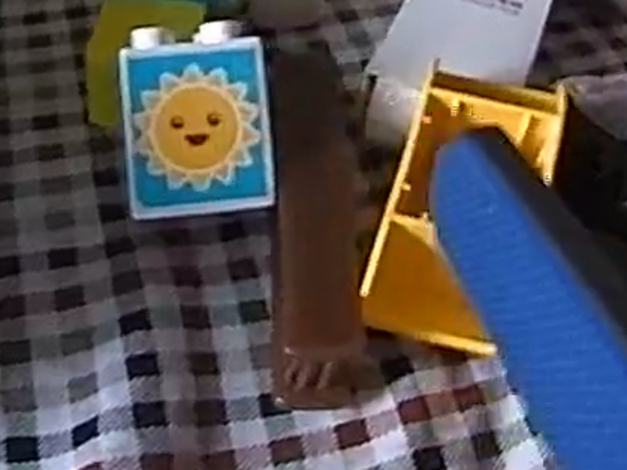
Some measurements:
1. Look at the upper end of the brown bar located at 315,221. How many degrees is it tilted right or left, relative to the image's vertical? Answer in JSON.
{"direction": "left", "degrees": 2}
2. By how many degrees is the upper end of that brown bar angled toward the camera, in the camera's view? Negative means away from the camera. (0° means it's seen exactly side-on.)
-42
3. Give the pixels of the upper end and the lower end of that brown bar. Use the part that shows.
304,31 and 319,410
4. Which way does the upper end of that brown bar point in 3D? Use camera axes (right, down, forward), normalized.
x=-0.04, y=-0.78, z=0.63
